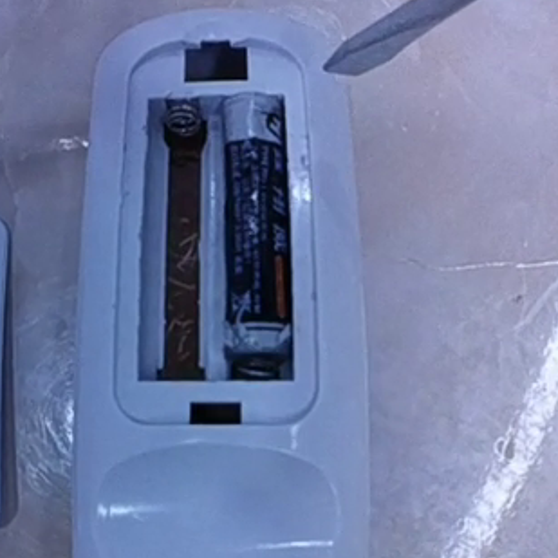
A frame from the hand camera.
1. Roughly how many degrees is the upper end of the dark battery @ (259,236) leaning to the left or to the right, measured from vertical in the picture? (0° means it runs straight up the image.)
left by 1°
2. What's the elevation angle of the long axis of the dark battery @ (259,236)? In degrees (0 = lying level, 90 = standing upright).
7°
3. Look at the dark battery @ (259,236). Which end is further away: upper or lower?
upper
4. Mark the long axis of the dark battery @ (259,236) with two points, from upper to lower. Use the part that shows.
(255,94) and (261,378)
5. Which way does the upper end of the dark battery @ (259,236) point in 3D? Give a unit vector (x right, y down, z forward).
(-0.02, -0.95, 0.30)
